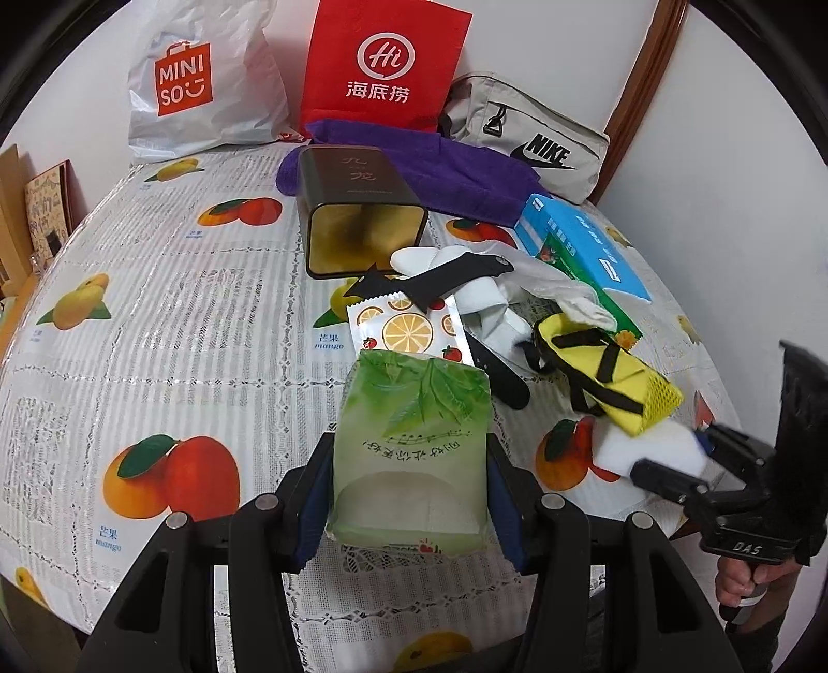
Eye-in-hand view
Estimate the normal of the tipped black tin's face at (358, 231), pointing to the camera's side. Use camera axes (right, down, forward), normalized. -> x=0.32, y=0.78, z=-0.54
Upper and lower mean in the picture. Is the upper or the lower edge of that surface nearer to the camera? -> the upper edge
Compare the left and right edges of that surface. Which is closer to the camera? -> the left edge
